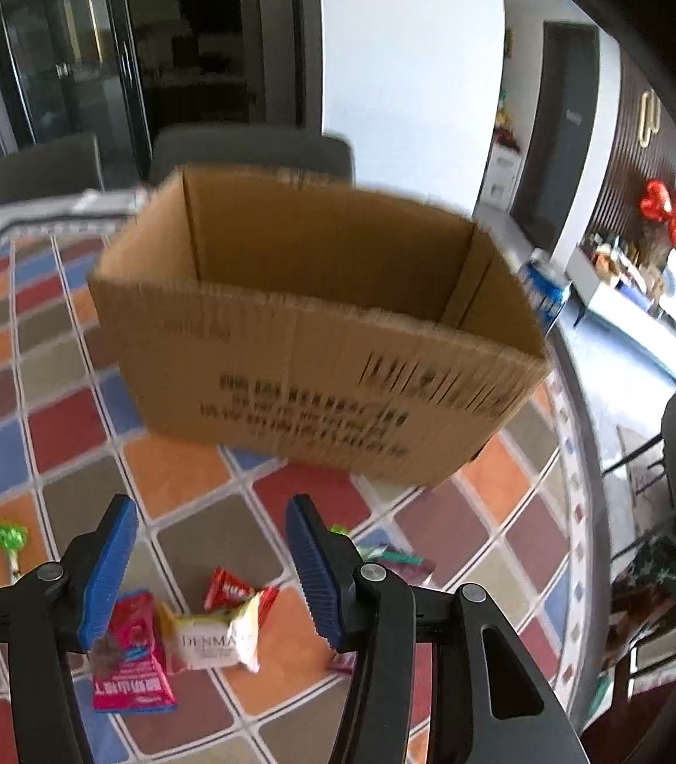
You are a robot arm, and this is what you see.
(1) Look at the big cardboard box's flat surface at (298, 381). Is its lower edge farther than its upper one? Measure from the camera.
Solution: Yes.
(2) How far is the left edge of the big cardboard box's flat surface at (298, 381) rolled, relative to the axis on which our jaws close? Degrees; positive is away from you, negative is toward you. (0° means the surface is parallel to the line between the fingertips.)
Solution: 17
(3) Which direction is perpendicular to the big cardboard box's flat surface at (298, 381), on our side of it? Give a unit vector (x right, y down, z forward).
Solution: (-0.10, 0.78, -0.62)
